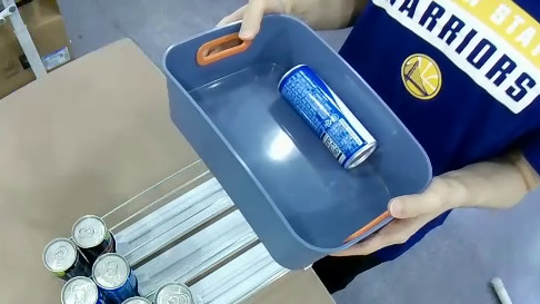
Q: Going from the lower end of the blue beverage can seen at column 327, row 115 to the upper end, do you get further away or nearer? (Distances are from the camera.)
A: Further away.
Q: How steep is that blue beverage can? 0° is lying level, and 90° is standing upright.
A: 1°.
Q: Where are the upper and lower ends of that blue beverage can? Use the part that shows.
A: column 286, row 73 and column 365, row 159
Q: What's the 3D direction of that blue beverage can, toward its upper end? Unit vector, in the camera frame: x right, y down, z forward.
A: [-0.59, -0.71, 0.38]
